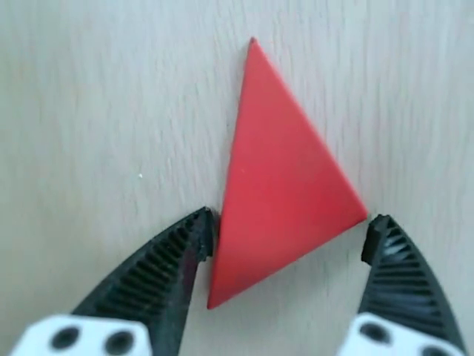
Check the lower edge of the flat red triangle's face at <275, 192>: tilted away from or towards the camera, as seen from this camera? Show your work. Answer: Normal (right, down, forward): [0.06, 0.32, -0.94]
Result: away from the camera
